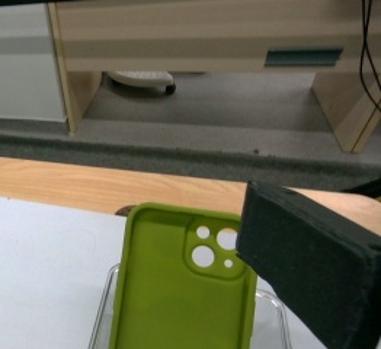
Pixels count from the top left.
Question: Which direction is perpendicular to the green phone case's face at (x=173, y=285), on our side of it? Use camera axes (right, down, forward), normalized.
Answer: (0.12, -0.18, -0.98)

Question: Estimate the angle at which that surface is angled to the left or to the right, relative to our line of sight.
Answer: To the right by 4°.

